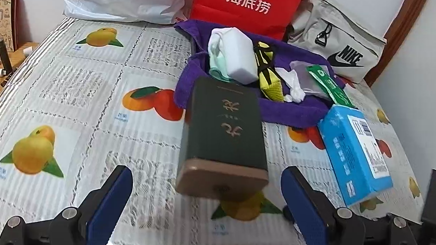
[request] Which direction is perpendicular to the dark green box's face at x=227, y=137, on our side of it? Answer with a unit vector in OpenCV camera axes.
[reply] x=0.30, y=-0.60, z=-0.74
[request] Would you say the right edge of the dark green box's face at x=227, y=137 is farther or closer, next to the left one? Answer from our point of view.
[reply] Farther.
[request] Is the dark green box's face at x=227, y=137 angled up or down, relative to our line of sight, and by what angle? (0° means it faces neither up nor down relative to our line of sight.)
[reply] Up by 36°.
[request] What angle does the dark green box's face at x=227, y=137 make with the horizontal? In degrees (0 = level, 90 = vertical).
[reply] 1°.
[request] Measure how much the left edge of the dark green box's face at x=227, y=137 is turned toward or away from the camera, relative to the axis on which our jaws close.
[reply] Toward the camera by 15°.
